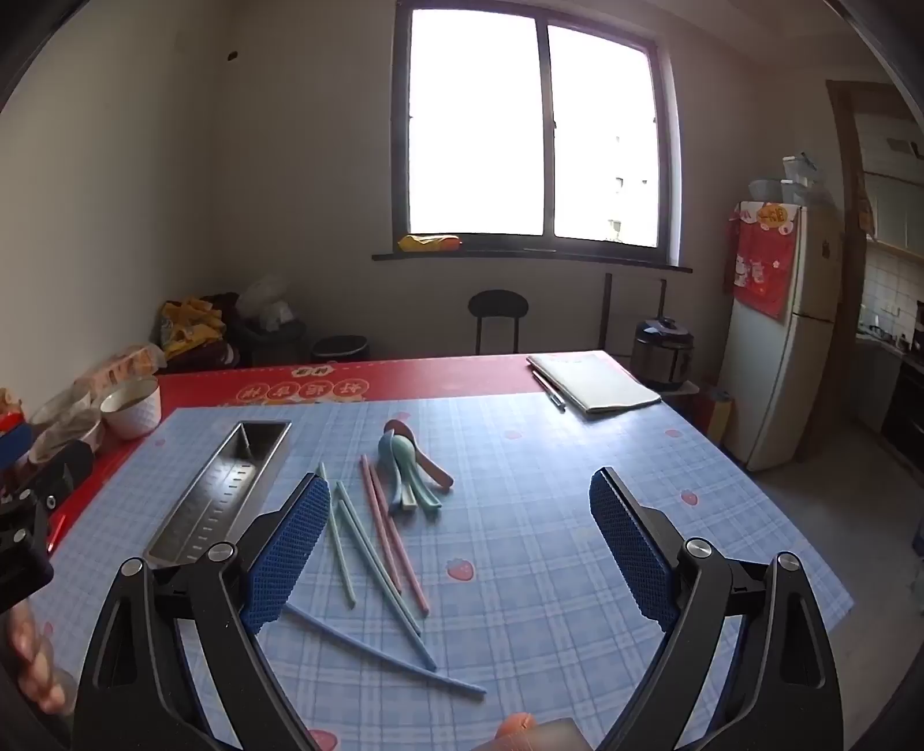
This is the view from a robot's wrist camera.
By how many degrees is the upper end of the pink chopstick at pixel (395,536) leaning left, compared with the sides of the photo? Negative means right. 21
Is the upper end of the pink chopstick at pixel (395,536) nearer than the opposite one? No.
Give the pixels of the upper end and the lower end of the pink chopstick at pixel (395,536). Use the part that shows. (366,455) and (427,614)
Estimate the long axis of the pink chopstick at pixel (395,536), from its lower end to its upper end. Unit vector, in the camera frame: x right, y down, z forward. x=-0.40, y=-0.36, z=0.84
